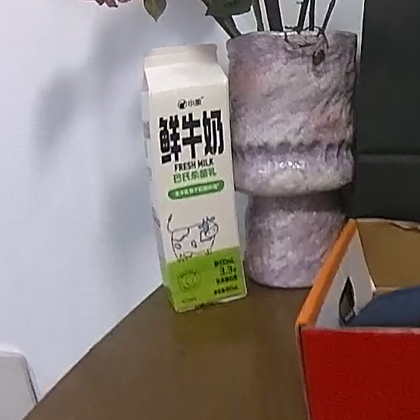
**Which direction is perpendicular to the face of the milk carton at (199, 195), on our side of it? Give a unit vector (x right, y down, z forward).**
x=0.22, y=0.17, z=-0.96

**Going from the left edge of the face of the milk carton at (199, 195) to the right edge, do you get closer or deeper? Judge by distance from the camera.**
deeper

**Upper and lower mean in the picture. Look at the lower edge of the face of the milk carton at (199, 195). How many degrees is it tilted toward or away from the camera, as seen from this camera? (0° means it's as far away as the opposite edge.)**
away by 8 deg

